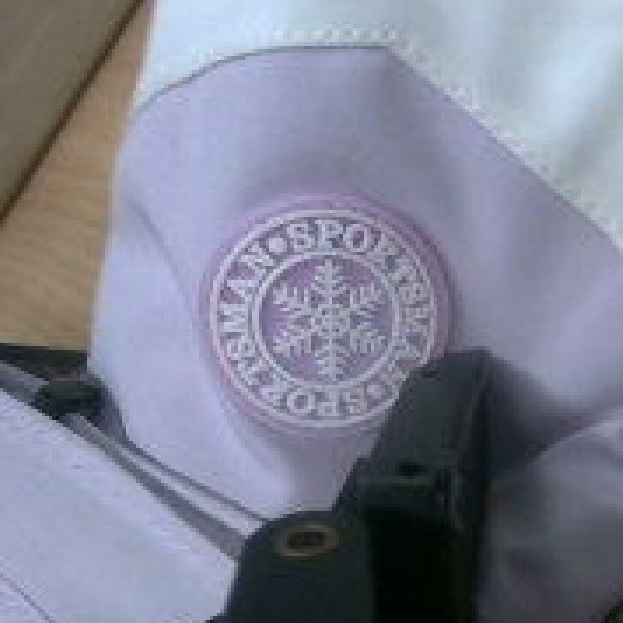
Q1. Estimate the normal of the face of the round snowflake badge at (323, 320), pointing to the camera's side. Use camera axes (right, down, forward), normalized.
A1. (-0.37, 0.09, -0.93)

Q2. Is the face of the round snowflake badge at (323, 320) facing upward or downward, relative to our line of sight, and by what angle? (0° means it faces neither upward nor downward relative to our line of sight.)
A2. 6° down

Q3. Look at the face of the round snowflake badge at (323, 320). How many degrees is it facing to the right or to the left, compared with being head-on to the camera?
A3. 21° left

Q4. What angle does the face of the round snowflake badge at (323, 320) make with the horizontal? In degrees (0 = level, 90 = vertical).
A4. 37°

